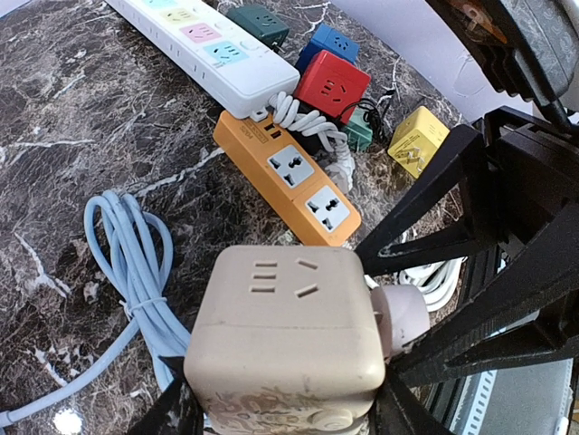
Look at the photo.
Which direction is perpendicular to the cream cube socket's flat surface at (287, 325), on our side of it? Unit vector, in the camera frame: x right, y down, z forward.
(0.00, -0.86, -0.50)
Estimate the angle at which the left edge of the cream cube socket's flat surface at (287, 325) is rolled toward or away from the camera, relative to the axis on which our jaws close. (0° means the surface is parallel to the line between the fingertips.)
1 degree toward
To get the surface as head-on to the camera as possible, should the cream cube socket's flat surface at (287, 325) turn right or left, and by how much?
0 degrees
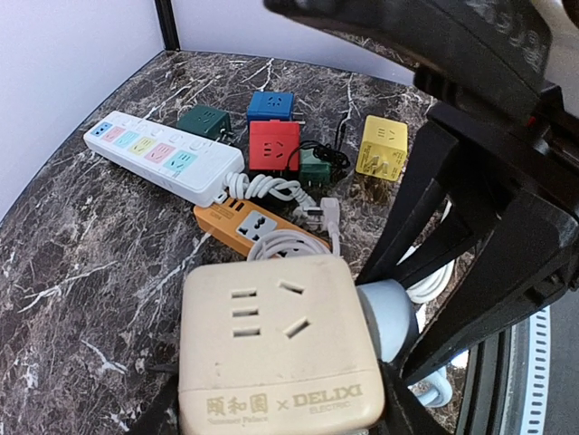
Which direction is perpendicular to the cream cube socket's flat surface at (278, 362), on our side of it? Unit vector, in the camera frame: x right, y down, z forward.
(0.01, -0.70, -0.71)
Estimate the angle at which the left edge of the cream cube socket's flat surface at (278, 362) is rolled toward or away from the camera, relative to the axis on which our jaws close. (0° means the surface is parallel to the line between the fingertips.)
1 degree toward
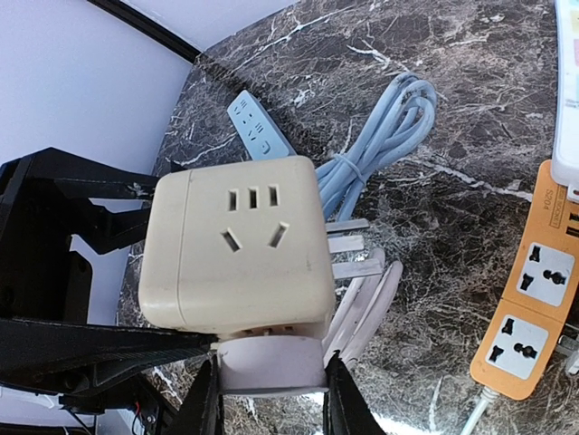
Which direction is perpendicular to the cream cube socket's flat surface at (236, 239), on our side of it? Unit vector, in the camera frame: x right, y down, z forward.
(-0.06, -0.55, -0.83)
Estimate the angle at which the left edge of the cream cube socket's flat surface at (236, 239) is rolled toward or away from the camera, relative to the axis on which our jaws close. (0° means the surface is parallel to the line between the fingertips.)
4 degrees away
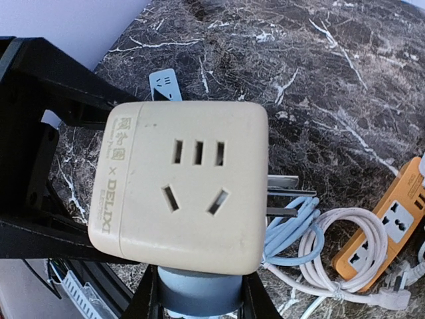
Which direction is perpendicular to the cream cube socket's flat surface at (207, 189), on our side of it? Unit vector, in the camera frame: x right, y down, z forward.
(-0.11, -0.28, -0.95)
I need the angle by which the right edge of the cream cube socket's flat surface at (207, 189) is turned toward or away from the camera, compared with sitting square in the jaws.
7 degrees toward
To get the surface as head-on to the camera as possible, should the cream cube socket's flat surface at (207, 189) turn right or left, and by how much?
Turn it 8 degrees right
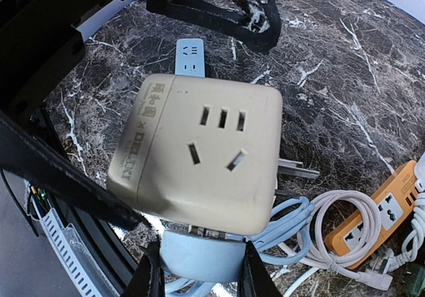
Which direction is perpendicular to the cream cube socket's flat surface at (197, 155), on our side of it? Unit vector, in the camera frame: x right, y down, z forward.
(-0.06, -0.36, -0.93)
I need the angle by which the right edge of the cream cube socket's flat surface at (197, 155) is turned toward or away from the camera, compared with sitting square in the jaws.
4 degrees toward
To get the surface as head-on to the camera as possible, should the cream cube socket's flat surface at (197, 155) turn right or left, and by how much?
Turn it 7 degrees right
